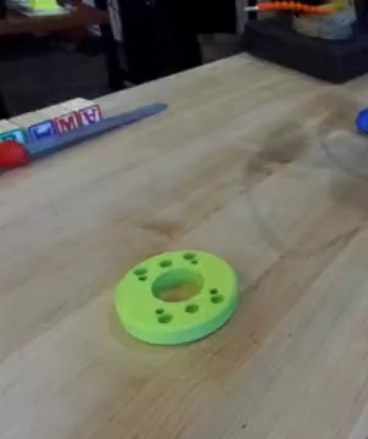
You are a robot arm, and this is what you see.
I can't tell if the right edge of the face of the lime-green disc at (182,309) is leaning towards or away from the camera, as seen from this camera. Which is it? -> Towards.
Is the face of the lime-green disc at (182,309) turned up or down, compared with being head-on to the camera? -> Up.
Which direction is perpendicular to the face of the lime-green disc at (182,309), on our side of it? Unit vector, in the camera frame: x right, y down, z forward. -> x=-0.11, y=-0.80, z=-0.59
